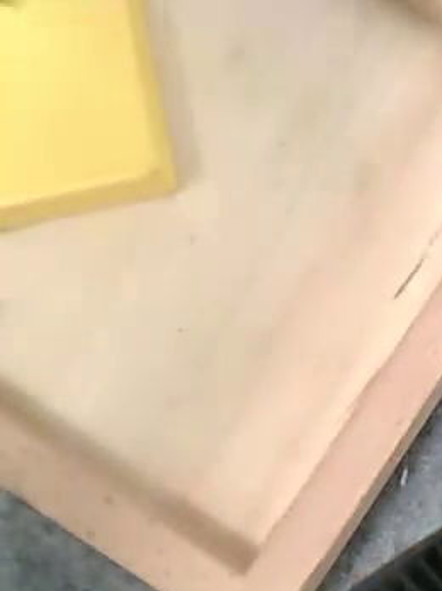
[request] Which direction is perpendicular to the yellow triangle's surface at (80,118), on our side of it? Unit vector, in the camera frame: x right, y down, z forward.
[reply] x=-0.39, y=-0.22, z=-0.89
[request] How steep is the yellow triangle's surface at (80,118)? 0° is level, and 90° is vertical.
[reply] 2 deg
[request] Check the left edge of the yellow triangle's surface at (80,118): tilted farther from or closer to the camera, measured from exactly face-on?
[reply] Farther from the camera
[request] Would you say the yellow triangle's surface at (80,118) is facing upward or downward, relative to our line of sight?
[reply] Upward
